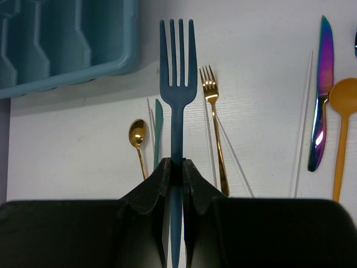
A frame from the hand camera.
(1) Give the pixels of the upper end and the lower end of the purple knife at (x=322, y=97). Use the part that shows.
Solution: (x=330, y=14) and (x=315, y=172)
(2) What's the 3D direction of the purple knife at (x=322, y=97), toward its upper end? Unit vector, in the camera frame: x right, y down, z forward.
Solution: (0.13, -0.99, 0.04)
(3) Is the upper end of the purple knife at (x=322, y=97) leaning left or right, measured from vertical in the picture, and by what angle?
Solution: Right by 6 degrees
